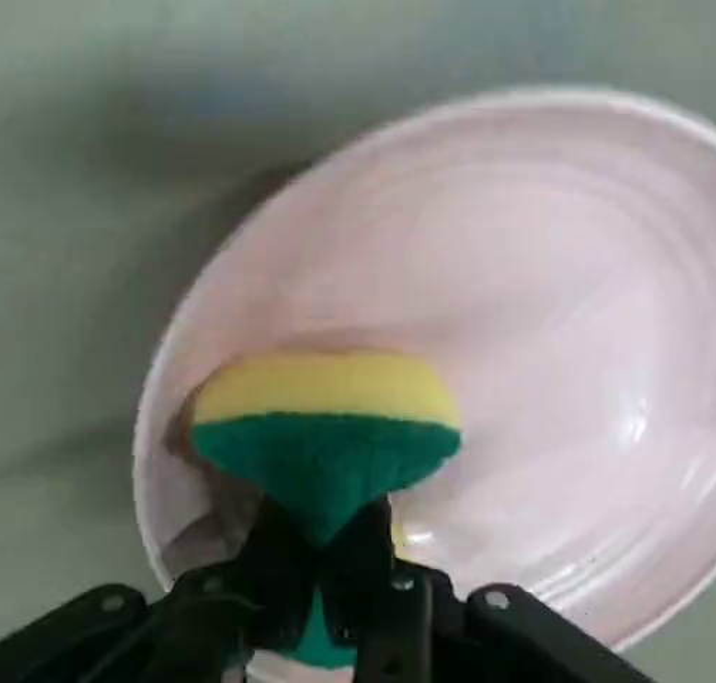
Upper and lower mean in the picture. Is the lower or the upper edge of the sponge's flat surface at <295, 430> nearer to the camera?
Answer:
lower
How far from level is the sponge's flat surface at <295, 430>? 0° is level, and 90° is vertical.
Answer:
50°
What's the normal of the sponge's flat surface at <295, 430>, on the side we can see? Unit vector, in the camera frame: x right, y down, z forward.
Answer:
(-0.03, -0.45, -0.89)
